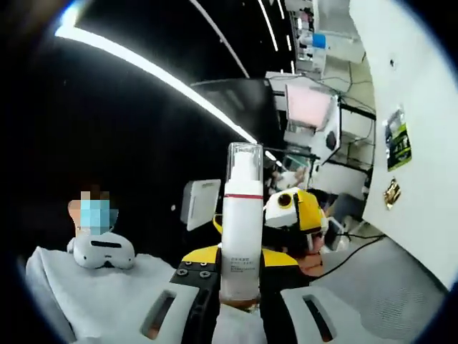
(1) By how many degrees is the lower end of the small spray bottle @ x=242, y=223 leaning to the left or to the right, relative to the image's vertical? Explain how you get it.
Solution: Ends: lower x=239, y=302; upper x=245, y=143
Result: 2° left
